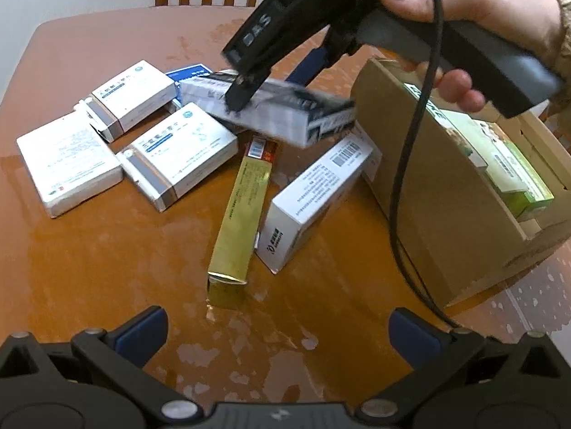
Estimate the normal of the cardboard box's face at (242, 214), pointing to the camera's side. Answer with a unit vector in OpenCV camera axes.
x=0.24, y=-0.61, z=-0.75

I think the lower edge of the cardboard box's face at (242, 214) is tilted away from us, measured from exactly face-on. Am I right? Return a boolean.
false

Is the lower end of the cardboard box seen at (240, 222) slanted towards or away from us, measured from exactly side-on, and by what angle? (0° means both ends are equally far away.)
towards by 40°

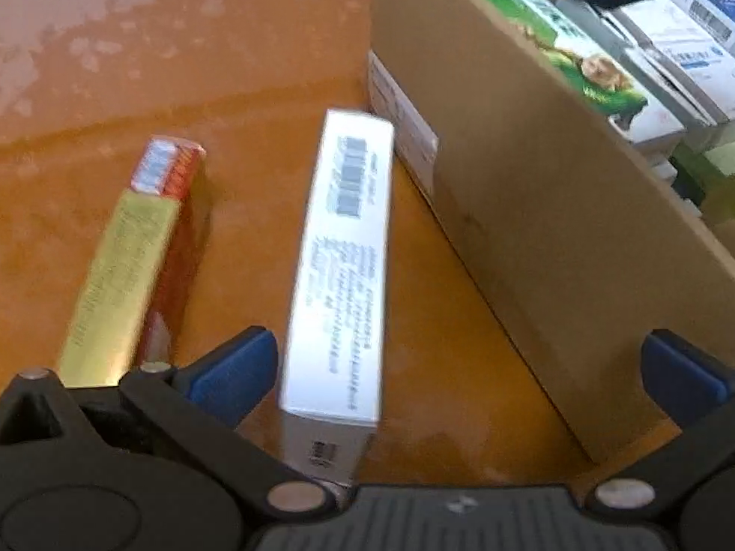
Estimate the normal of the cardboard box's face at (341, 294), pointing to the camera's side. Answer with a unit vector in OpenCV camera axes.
x=0.12, y=-0.54, z=-0.83

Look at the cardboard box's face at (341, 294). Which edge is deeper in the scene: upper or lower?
upper

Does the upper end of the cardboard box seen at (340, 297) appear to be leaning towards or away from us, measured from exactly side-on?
away

